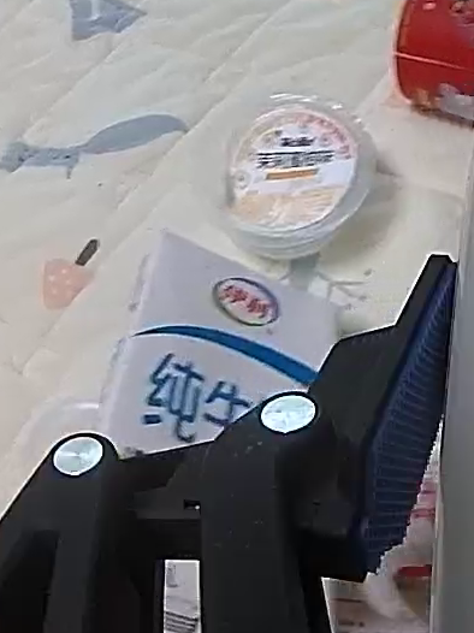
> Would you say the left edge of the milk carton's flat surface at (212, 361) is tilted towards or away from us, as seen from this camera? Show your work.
Normal (right, down, forward): x=0.38, y=-0.50, z=-0.78
Result: Towards
